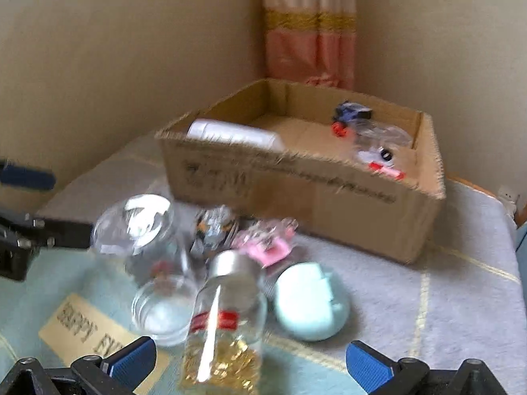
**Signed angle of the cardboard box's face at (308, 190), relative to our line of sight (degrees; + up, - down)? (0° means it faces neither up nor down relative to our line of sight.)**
-32

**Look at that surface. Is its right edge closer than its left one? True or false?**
true

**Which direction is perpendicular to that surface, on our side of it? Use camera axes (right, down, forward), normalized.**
x=-0.39, y=0.53, z=-0.75

